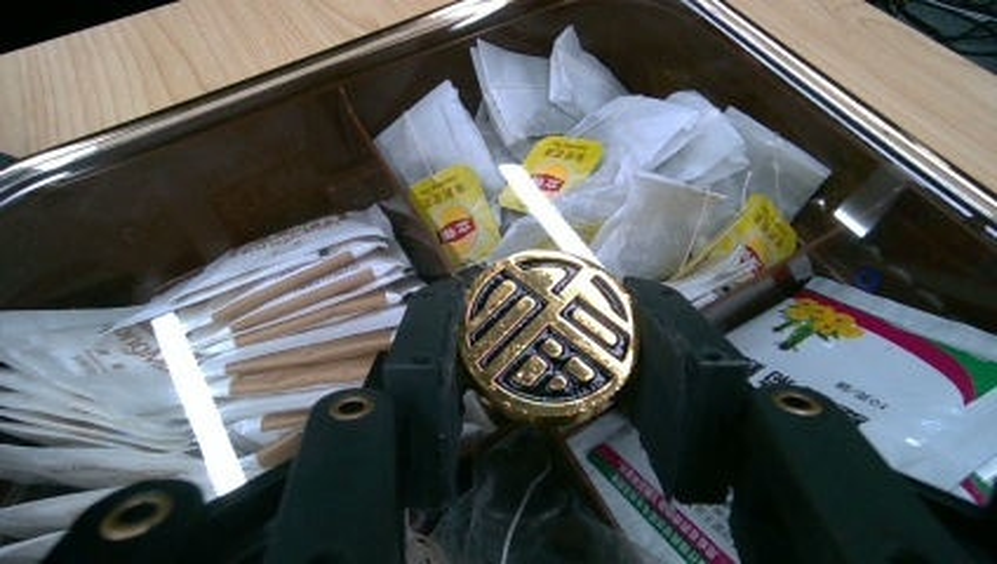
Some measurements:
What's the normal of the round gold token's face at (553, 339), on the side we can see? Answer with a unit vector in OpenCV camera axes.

(-0.05, -0.50, -0.87)

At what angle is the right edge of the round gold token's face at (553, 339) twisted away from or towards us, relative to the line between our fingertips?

Towards by 3 degrees

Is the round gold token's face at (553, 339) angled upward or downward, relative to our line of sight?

Up

